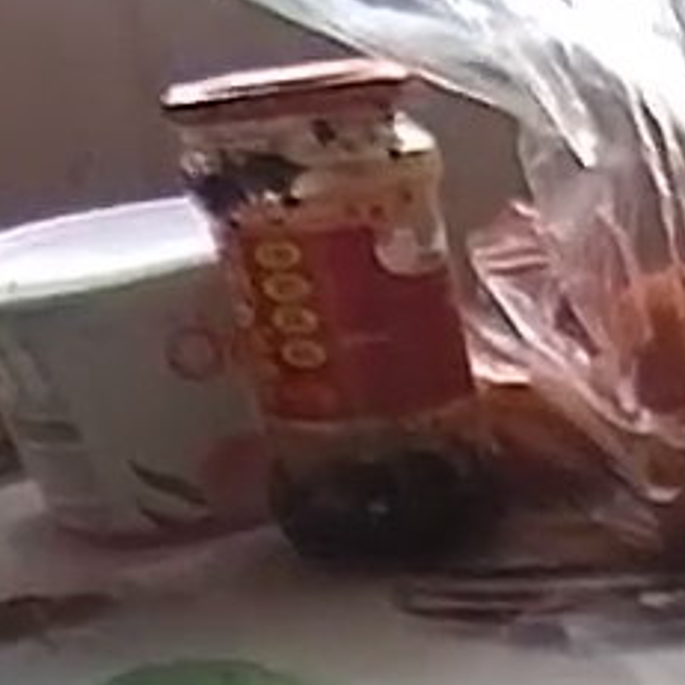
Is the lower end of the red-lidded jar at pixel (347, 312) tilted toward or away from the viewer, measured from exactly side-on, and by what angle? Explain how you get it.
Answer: Ends: lower (401, 563); upper (282, 65)
Axis, upper to lower (right, down, forward): (0.16, 0.96, 0.22)
Result: 12 degrees away
